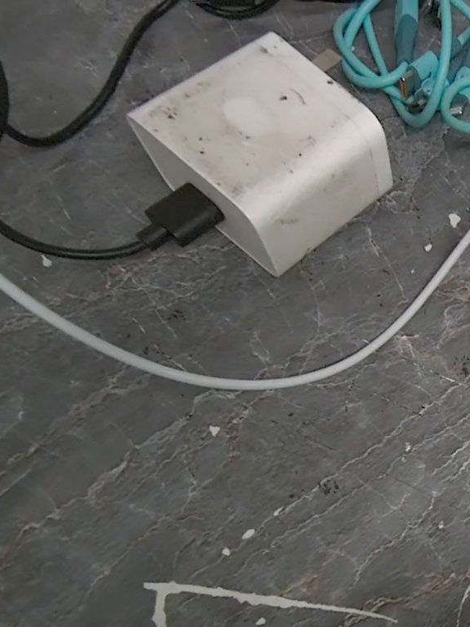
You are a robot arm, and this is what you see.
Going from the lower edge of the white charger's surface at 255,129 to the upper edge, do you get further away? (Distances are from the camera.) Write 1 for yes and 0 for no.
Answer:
1
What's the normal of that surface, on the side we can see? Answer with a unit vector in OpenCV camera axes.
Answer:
[-0.30, -0.53, -0.79]
